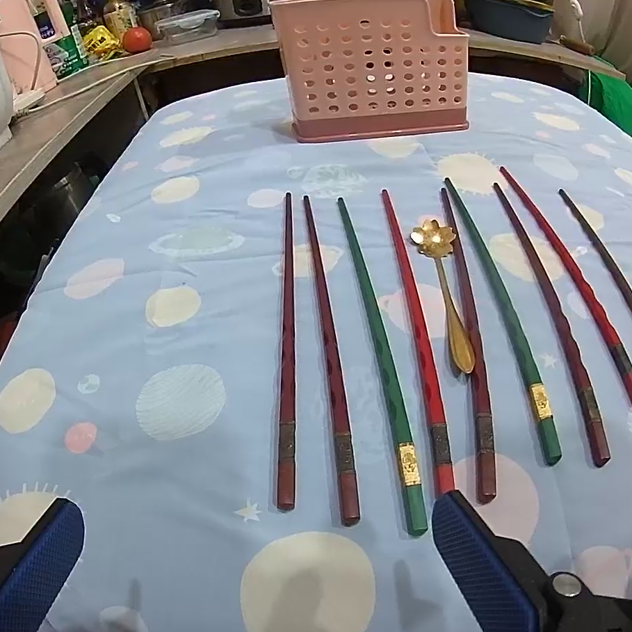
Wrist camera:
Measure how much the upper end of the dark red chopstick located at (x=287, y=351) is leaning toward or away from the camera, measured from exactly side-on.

away by 46°

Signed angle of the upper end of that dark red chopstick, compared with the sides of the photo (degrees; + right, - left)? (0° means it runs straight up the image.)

1

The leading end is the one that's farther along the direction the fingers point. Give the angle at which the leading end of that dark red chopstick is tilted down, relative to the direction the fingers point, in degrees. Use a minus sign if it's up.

-39

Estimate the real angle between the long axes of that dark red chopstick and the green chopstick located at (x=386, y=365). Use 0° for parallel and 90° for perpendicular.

4°

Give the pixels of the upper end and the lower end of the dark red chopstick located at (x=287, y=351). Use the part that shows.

(x=287, y=192) and (x=284, y=510)

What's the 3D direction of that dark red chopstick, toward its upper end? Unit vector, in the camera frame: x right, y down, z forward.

x=-0.04, y=-0.73, z=0.69

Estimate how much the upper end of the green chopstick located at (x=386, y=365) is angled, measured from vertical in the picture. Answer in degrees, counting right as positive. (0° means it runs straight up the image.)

-13

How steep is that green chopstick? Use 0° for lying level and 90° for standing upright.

1°

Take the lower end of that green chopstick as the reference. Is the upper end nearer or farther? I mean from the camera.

farther

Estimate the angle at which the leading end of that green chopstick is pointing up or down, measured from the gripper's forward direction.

up by 37°

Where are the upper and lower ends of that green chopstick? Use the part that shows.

(x=339, y=198) and (x=419, y=535)

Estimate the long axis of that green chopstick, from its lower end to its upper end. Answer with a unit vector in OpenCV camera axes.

x=-0.10, y=-0.70, z=0.70

